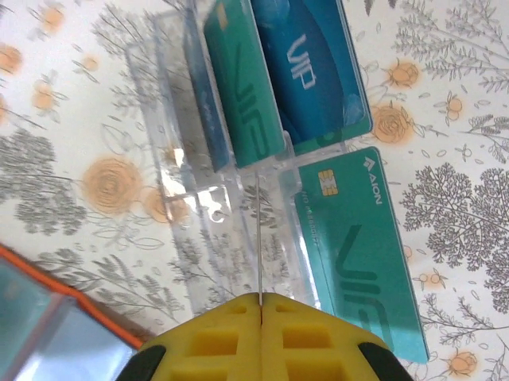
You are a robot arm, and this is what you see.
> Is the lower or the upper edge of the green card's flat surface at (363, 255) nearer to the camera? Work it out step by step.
Normal (right, down, forward): x=-0.75, y=0.20, z=-0.63
Result: The upper edge.
